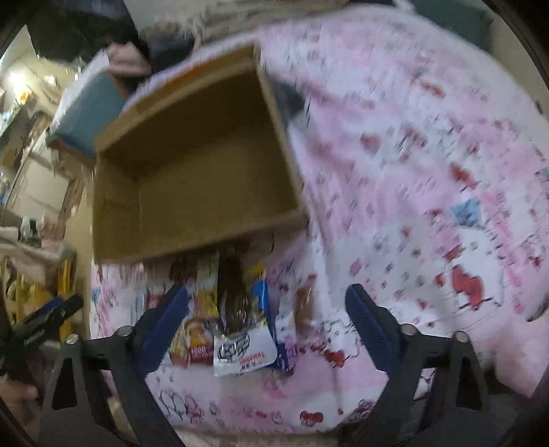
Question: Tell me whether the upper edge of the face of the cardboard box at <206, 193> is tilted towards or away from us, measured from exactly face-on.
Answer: away from us

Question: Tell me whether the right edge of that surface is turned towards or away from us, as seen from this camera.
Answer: towards us

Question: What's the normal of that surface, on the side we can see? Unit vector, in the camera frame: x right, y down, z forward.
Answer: x=-0.22, y=-0.18, z=-0.96

